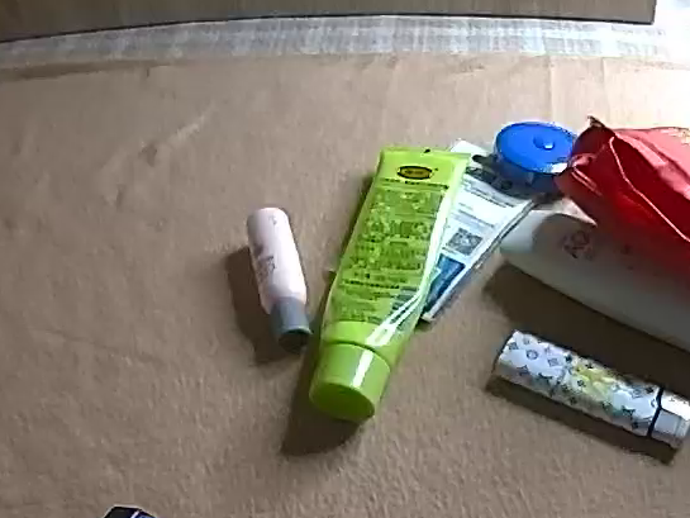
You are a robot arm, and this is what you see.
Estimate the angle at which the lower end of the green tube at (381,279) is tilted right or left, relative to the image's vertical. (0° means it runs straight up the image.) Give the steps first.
Ends: lower (336,417); upper (428,143)
Result: 19° left
